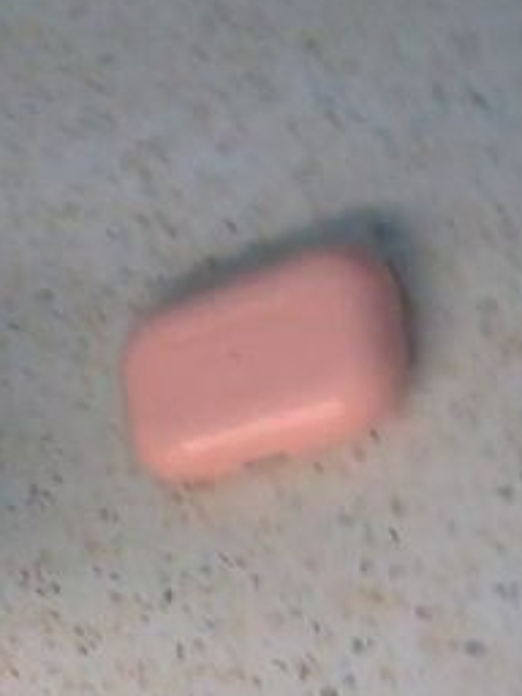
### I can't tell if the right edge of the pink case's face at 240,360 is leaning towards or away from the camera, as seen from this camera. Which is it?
Towards

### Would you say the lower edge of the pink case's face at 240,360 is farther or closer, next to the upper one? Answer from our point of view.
Closer

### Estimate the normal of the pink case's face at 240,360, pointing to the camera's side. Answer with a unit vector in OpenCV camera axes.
(-0.36, -0.29, -0.88)

